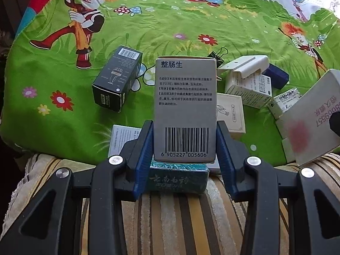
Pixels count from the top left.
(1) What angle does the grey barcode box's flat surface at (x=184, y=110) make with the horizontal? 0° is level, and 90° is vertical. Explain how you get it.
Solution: Normal (right, down, forward): x=0.00, y=0.08, z=-1.00
Up: x=0.14, y=-0.39, z=-0.91
Result: 29 degrees
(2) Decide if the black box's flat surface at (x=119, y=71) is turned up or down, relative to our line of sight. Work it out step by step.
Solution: Normal (right, down, forward): x=0.21, y=-0.46, z=-0.87
Result: up
